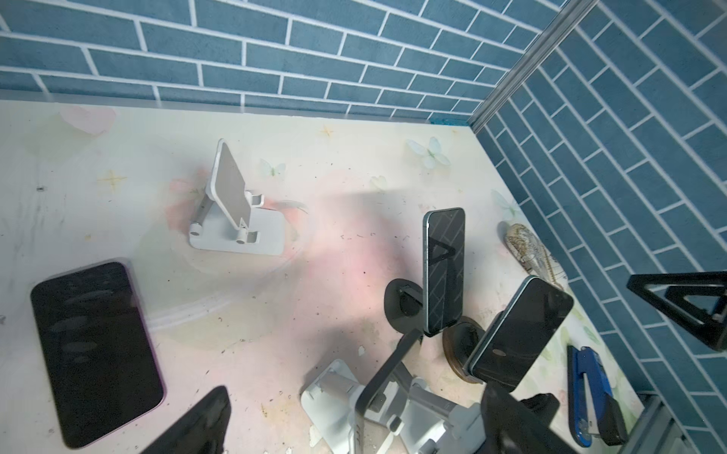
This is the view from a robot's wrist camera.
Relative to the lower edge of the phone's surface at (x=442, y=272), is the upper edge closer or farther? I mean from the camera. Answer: Closer.
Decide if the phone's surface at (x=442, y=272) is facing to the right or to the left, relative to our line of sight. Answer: To the right.
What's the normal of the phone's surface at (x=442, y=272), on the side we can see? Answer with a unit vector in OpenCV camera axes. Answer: [0.55, 0.08, -0.83]
